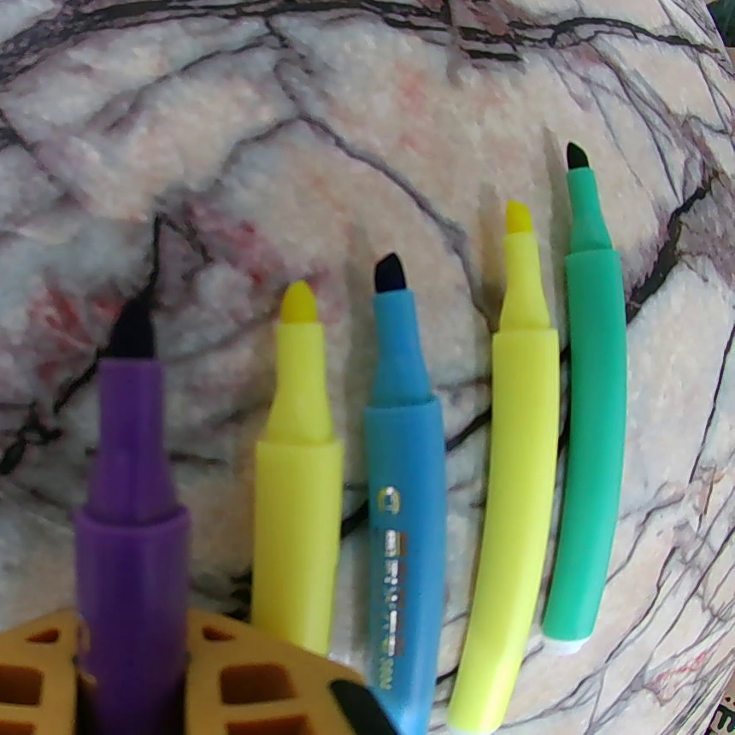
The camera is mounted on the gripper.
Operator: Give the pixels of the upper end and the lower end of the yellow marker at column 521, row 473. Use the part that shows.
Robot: column 512, row 202 and column 467, row 734
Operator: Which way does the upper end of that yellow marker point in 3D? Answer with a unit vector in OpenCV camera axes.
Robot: (-0.02, -1.00, 0.00)
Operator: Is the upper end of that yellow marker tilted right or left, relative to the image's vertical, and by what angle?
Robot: 5 degrees right
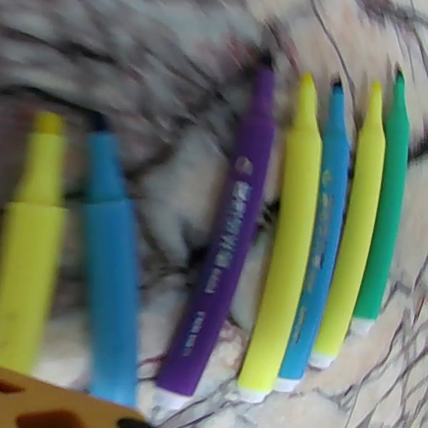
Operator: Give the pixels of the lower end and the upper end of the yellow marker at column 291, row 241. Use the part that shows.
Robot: column 251, row 401 and column 303, row 75
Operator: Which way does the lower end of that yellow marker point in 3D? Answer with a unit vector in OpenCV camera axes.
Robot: (-0.12, 0.99, -0.06)
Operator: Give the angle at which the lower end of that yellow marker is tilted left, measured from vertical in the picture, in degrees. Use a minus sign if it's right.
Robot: 9
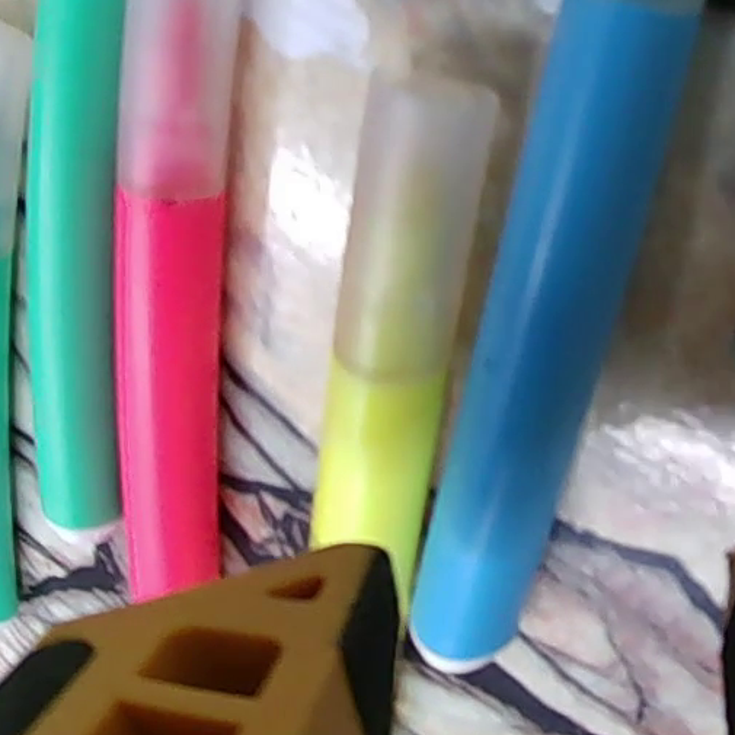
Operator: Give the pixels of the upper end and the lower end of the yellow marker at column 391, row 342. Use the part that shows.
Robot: column 435, row 77 and column 354, row 601
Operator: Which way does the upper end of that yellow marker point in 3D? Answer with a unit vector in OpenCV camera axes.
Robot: (0.14, -0.90, -0.42)
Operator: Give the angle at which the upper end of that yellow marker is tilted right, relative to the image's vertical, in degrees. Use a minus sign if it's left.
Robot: 9
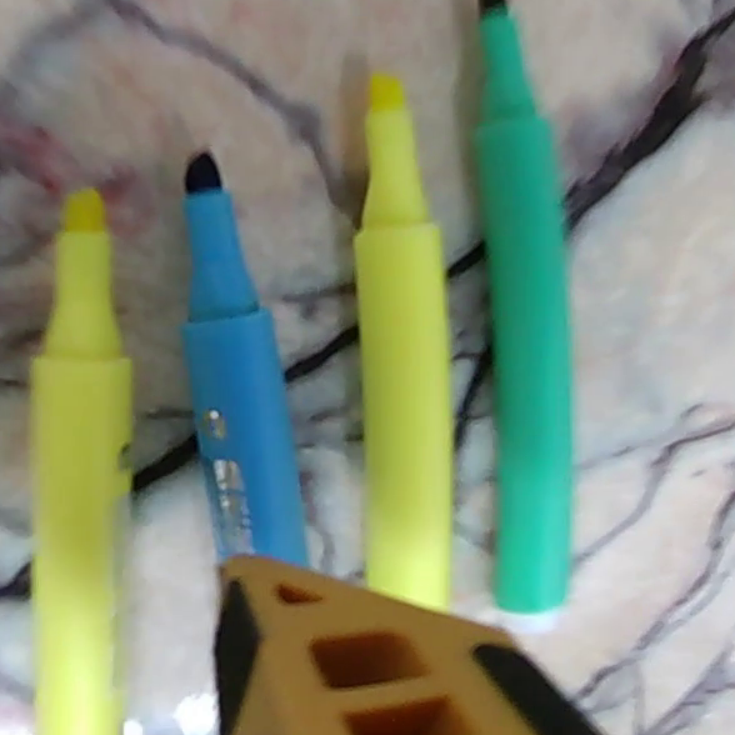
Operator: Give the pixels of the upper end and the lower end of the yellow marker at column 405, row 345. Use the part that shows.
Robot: column 381, row 74 and column 405, row 611
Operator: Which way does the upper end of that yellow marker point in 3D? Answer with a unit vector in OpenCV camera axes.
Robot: (-0.07, -0.99, -0.09)
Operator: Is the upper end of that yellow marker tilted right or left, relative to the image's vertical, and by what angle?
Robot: 3 degrees left
